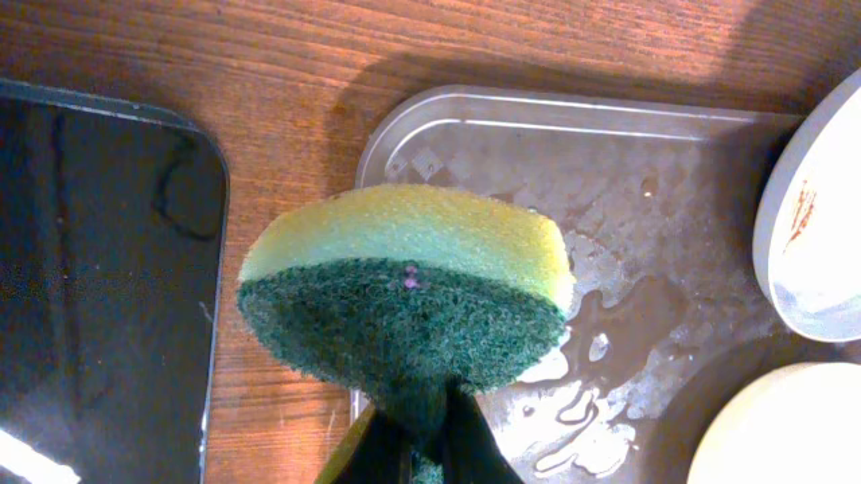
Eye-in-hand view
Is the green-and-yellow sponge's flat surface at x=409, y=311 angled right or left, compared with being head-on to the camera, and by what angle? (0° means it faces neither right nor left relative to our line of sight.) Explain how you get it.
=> Normal (right, down, forward): (-0.03, 0.65, -0.76)
Result: left by 6 degrees
